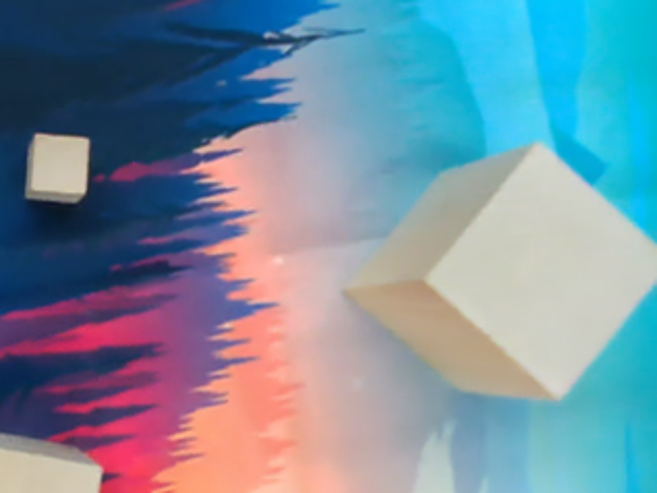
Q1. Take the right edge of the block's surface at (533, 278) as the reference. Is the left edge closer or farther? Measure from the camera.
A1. closer

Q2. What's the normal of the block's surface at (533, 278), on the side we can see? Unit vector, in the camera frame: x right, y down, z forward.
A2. [0.38, -0.09, -0.92]

